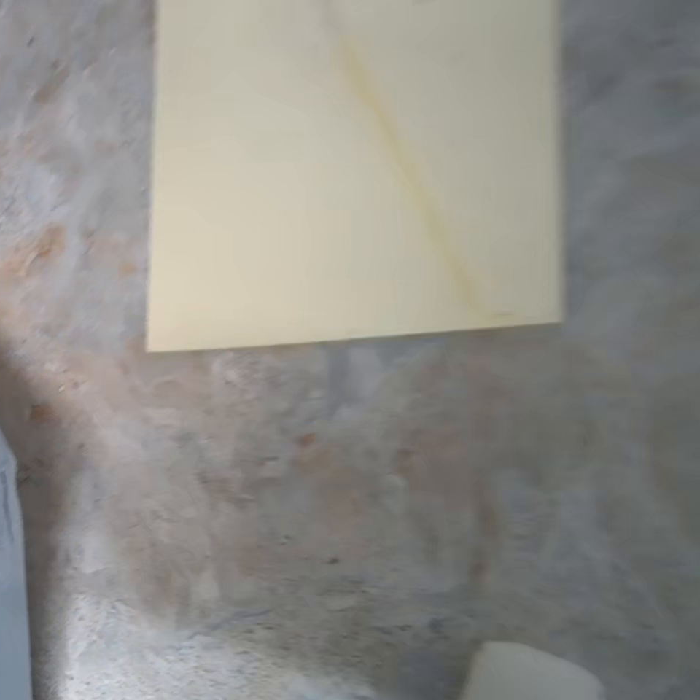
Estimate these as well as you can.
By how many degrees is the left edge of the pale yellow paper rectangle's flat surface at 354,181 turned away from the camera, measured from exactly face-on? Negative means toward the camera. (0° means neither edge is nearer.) -7
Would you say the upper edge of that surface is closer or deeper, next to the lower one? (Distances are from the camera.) deeper
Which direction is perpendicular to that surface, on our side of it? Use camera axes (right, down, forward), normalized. (0.15, -0.27, -0.95)
